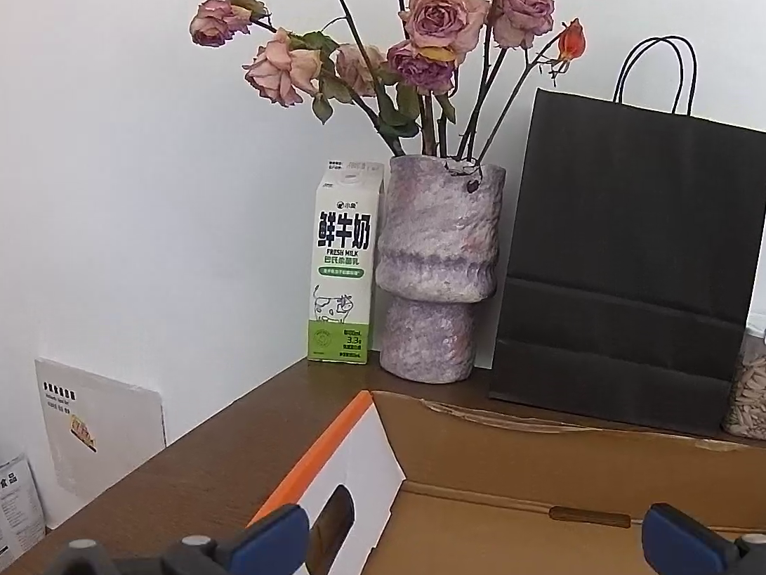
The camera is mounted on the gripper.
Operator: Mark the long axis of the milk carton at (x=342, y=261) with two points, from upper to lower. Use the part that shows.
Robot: (x=349, y=161) and (x=339, y=362)
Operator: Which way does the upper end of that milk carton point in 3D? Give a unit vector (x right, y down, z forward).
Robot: x=0.05, y=-0.99, z=-0.14
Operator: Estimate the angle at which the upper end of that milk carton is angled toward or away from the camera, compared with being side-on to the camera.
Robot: 6 deg toward
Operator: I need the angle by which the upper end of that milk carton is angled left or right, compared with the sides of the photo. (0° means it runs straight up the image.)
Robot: 3 deg right
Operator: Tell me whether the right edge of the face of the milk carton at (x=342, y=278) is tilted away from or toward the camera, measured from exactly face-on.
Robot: toward
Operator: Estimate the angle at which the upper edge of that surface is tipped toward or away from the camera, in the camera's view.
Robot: 8 deg toward
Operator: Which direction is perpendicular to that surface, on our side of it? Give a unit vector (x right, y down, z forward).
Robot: x=-0.11, y=0.15, z=-0.98
